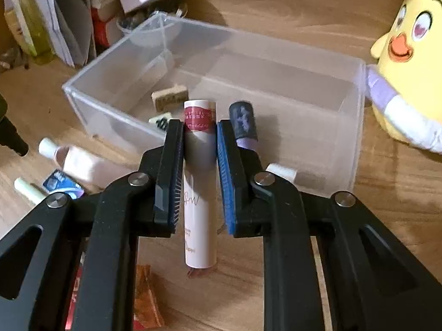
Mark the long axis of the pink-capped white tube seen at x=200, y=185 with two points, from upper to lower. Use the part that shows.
x=200, y=100 and x=200, y=268
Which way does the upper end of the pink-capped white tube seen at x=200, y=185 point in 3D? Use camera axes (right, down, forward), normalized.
[0.00, -0.98, -0.18]
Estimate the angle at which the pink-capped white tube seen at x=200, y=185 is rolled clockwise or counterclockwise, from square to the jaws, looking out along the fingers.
0°
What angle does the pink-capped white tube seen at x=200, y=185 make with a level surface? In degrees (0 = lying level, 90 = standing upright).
41°
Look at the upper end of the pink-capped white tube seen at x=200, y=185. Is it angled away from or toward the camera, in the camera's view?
Toward the camera
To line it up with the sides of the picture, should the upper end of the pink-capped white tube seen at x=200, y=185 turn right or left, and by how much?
0°
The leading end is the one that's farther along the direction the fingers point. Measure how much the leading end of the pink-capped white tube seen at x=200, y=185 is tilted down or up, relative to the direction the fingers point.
Up by 63°
